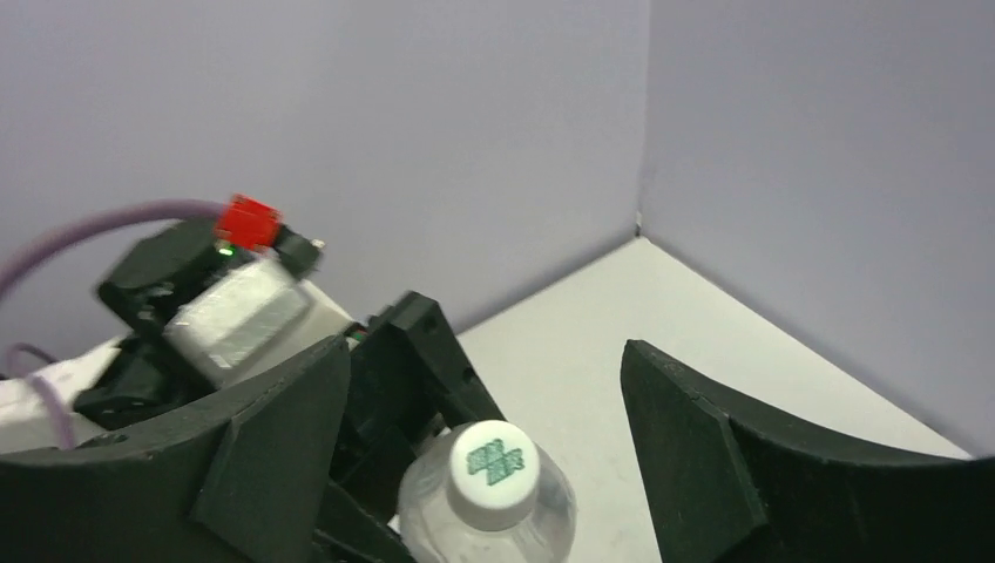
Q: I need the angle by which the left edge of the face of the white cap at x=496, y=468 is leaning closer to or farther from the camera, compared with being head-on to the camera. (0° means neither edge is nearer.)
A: 3° closer
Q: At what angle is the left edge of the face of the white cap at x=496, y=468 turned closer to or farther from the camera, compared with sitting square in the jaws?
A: 3° closer
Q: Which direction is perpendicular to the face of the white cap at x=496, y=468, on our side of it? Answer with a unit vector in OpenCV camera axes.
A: (0.06, -0.46, -0.89)
